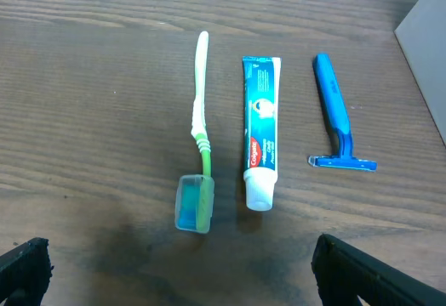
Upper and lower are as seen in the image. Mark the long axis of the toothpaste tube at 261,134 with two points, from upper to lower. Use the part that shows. 264,55 and 258,210
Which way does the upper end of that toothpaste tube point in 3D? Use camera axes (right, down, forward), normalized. (0.10, -0.84, 0.53)
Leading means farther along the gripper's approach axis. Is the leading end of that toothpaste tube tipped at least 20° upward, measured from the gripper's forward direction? yes
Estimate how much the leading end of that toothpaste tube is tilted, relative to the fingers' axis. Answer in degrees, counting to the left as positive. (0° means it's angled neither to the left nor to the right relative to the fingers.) -12
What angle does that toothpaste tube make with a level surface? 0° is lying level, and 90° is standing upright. 3°
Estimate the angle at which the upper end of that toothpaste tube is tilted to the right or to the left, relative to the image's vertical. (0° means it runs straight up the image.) 2° right
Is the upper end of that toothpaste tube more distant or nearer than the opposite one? more distant
